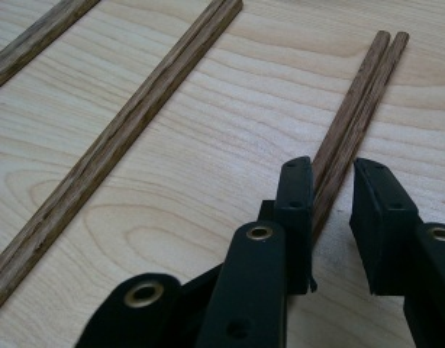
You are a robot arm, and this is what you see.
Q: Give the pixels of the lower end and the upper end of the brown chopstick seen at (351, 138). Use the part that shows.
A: (304, 234) and (402, 31)
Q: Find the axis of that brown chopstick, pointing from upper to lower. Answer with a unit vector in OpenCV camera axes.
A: [-0.52, 0.81, -0.27]
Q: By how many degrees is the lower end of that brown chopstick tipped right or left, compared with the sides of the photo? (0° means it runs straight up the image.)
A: 26 degrees left.
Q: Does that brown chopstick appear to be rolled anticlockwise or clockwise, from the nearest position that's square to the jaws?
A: Clockwise.
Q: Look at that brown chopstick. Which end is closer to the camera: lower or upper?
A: The lower end.
